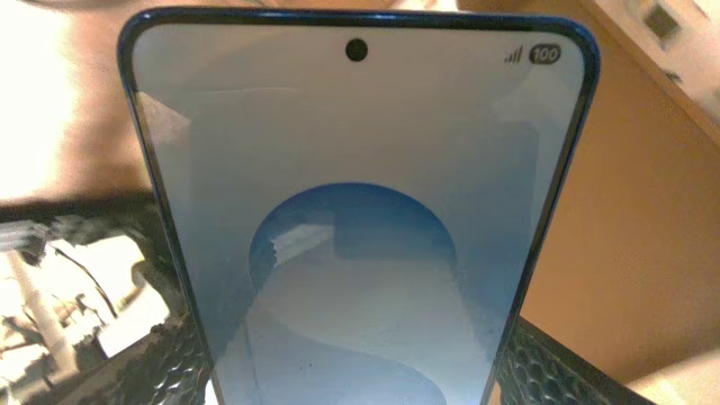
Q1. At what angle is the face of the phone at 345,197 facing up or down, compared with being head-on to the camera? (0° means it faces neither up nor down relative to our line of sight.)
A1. Down by 26°

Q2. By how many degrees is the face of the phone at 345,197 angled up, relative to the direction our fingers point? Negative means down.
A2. -1

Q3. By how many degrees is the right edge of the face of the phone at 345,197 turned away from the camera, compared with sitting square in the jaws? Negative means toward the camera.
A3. 1

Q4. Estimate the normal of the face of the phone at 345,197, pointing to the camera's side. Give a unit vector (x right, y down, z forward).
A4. x=0.01, y=0.45, z=-0.89

